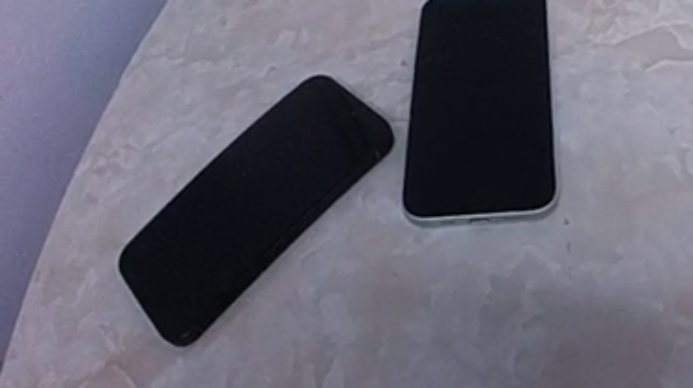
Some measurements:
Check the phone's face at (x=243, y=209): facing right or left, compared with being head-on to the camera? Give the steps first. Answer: Normal (right, down, forward): (-0.29, -0.52, -0.80)
Result: Left.
